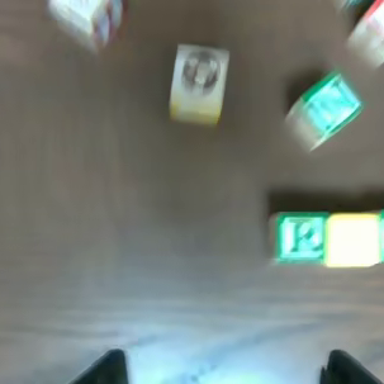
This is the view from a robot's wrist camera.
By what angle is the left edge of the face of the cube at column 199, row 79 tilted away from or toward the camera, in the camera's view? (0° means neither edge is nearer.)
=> 0°
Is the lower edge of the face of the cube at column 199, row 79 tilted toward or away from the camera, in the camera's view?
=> toward the camera
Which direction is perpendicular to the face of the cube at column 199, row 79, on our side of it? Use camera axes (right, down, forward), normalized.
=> (-0.03, -0.08, -1.00)
